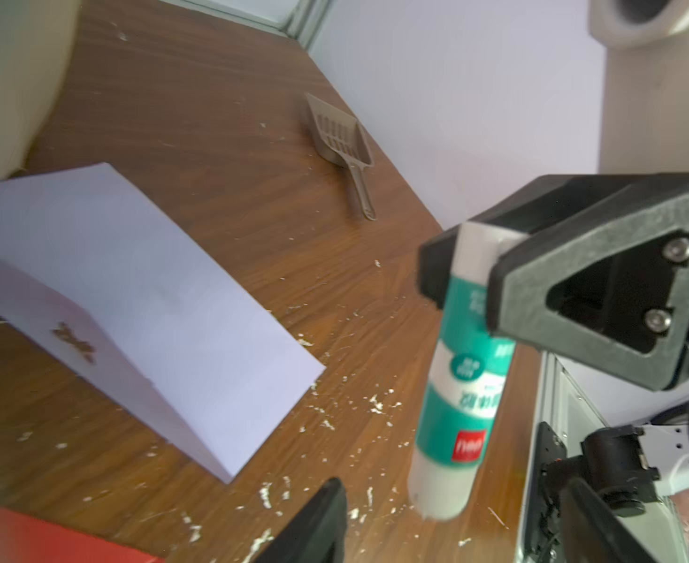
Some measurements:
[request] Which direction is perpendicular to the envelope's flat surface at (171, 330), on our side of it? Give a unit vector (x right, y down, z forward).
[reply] [0.50, -0.51, -0.70]
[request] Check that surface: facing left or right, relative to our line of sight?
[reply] Right
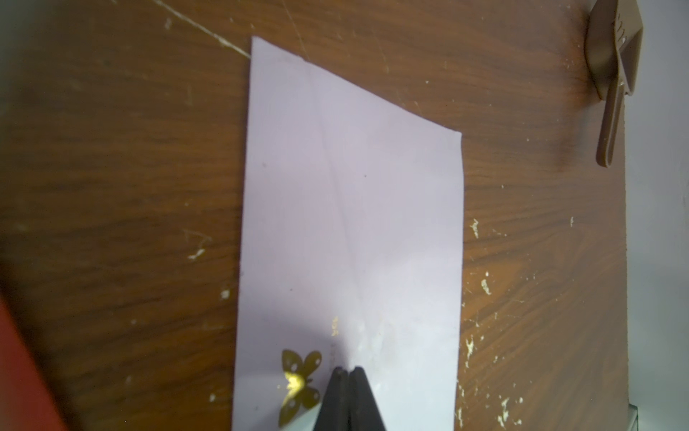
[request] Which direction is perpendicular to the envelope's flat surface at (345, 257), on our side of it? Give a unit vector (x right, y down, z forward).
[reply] [0.52, -0.05, -0.85]
